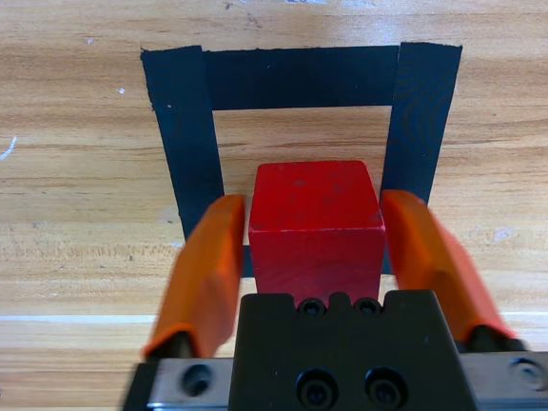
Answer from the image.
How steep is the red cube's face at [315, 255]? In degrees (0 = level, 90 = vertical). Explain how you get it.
Normal (right, down, forward): (-0.06, 0.56, -0.83)
Up: (-0.04, 0.59, -0.81)
Result: 2°
